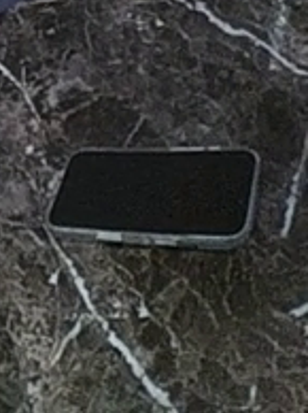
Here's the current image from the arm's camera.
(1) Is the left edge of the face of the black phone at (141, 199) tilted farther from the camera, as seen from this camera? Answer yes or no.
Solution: Yes.
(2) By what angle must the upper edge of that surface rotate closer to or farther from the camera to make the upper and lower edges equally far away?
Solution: Turn it 37 deg closer to the camera.
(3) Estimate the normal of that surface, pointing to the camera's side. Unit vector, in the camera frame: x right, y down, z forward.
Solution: [-0.13, -0.58, -0.80]
